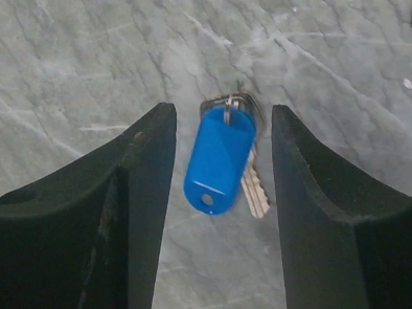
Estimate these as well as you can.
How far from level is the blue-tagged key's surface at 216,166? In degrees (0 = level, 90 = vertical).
4 degrees
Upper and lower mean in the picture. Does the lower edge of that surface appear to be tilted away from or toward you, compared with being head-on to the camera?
Away
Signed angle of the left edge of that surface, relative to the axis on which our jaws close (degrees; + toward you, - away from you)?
-14
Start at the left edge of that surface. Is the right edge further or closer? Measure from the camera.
Closer
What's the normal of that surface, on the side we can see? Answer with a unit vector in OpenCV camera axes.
(-0.32, 0.44, -0.84)
